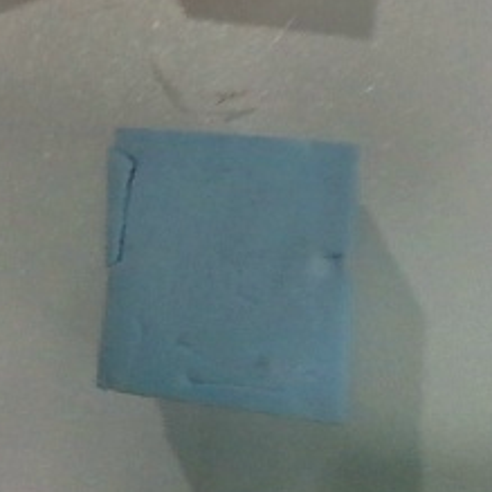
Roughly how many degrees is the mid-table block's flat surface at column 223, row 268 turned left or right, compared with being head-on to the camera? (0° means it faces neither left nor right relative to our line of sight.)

Left by 8°

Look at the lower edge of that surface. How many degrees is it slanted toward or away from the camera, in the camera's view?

Toward by 5°

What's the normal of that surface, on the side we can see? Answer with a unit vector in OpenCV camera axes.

x=-0.12, y=-0.11, z=-0.99

